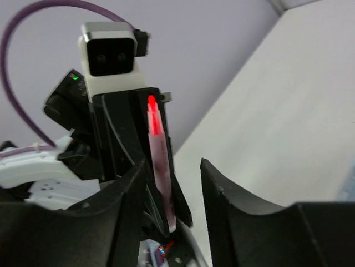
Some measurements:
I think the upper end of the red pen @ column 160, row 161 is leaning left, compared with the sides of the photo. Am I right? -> yes
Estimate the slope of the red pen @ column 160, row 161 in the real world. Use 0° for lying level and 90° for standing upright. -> 45 degrees
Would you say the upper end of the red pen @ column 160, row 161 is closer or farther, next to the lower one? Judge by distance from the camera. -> closer
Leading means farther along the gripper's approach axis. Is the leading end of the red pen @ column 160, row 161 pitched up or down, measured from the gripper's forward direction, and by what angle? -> 51 degrees up
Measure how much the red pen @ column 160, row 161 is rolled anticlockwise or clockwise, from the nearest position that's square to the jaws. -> 10 degrees anticlockwise
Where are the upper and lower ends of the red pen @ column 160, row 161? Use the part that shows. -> column 149, row 95 and column 172, row 232
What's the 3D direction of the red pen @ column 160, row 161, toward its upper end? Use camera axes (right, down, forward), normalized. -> x=-0.14, y=-0.97, z=-0.18
